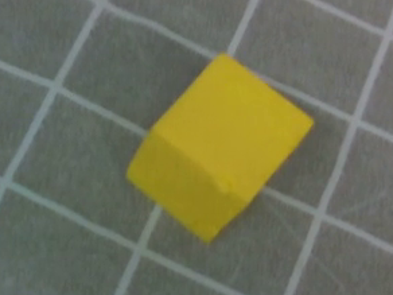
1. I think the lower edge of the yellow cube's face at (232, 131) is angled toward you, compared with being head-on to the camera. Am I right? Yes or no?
yes
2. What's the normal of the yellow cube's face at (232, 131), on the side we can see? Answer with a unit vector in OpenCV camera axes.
x=0.30, y=-0.44, z=-0.85
